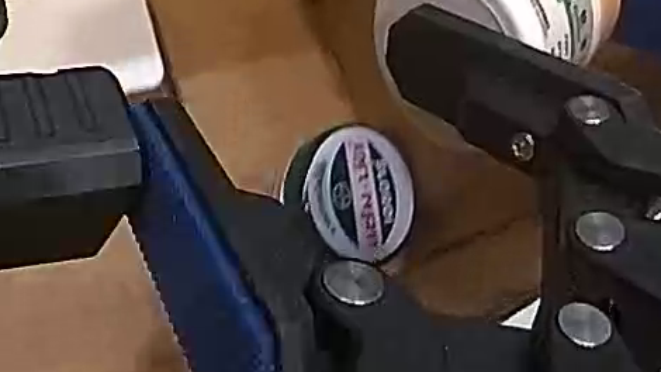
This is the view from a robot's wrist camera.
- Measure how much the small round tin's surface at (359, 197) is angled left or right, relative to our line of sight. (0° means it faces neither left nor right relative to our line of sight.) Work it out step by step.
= Normal (right, down, forward): [0.55, -0.27, -0.79]
Result: right by 37°
